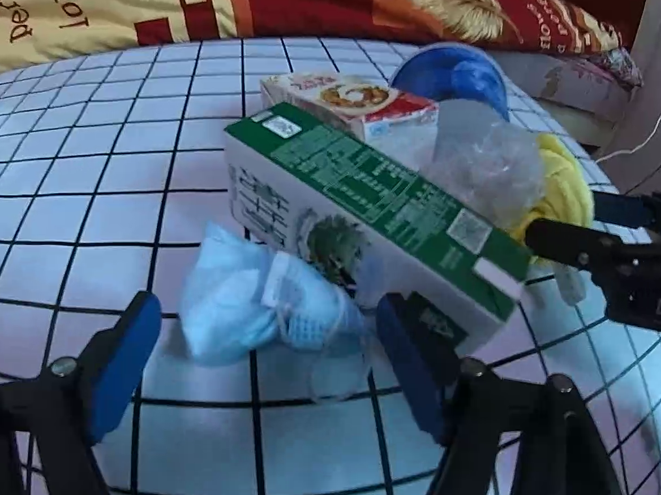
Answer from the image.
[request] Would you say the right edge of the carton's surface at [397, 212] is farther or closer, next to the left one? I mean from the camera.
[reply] farther
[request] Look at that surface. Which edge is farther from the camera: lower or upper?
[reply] upper
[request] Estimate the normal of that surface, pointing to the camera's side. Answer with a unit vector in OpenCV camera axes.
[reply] [0.16, -0.59, -0.79]
